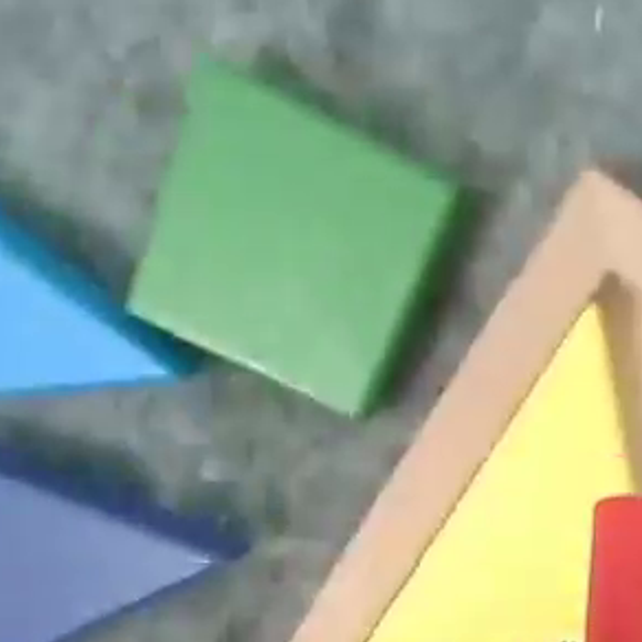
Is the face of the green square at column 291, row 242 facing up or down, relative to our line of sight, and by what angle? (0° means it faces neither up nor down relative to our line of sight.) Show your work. Normal (right, down, forward): x=-0.35, y=0.11, z=-0.93
Result: 2 deg down.
